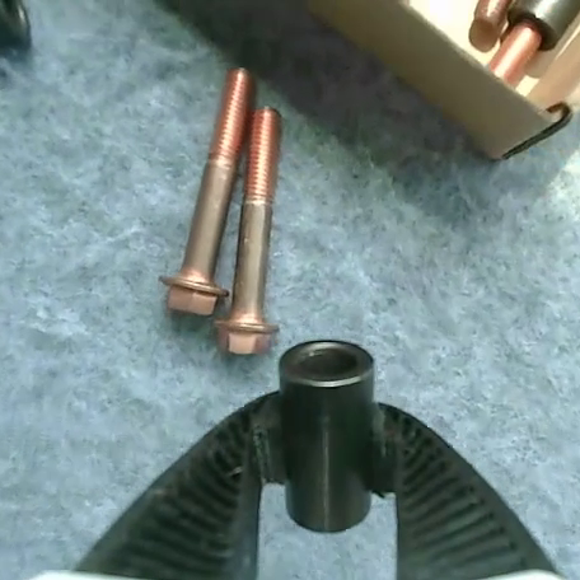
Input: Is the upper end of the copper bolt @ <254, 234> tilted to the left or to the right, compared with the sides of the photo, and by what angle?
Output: 6 deg right.
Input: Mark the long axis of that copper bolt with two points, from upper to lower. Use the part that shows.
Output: <267, 108> and <242, 354>
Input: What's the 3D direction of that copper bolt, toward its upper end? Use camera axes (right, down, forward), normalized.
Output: [0.10, -0.99, 0.06]
